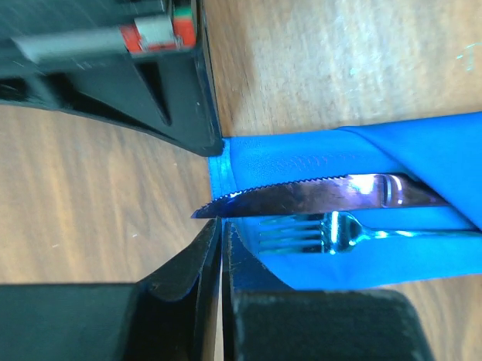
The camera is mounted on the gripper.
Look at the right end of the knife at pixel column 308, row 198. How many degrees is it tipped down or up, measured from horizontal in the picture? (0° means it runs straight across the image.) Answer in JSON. {"direction": "up", "degrees": 6}
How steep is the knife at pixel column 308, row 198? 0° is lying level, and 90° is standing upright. 1 degree
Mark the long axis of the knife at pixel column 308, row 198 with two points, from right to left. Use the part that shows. column 444, row 184 and column 191, row 209
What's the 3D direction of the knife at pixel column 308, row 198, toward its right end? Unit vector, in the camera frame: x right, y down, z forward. (0.99, -0.10, -0.12)
